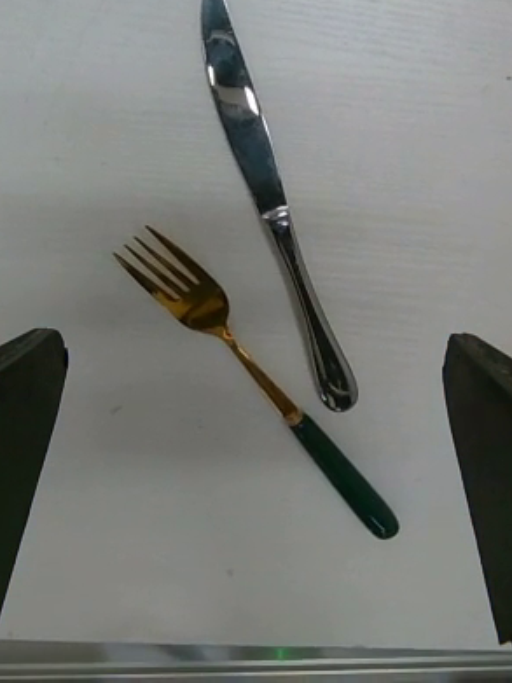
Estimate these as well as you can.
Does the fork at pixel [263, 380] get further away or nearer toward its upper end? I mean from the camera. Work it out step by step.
Ends: upper [139, 233]; lower [394, 535]
Axis, lower to upper (right, down, forward): [-0.61, -0.73, -0.31]
Result: nearer

